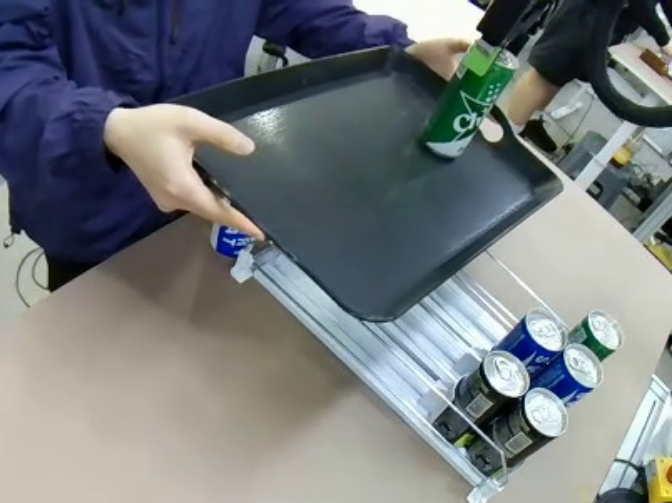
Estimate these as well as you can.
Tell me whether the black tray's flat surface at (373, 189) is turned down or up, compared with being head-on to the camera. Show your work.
Normal (right, down, forward): [0.39, -0.60, -0.70]
Result: up
